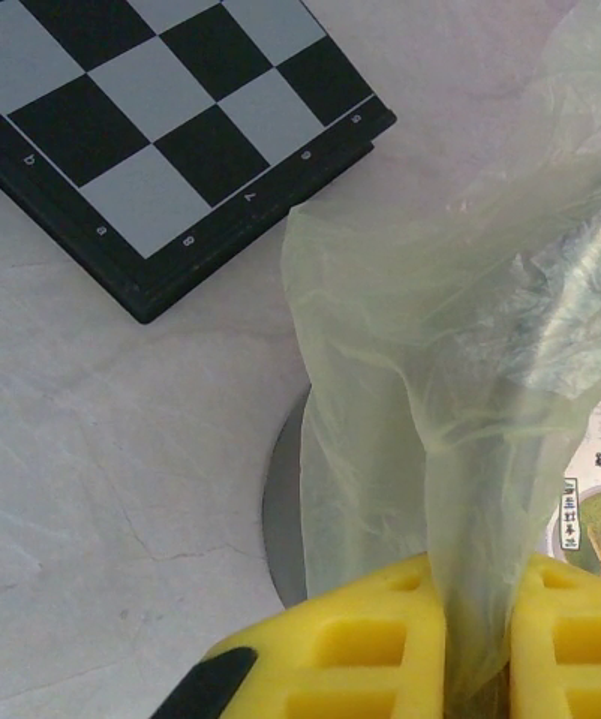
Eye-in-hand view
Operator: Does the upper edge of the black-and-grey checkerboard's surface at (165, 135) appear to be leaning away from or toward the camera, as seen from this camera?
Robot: Away
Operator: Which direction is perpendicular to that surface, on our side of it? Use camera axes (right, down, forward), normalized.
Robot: x=0.22, y=-0.10, z=-0.97
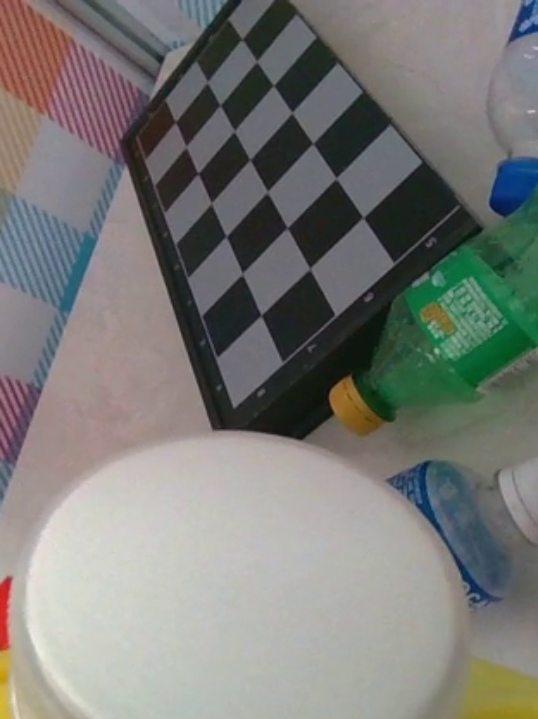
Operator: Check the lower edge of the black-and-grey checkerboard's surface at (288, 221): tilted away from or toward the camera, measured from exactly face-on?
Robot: Toward
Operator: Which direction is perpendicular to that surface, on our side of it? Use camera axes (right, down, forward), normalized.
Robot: x=-0.66, y=-0.34, z=-0.67
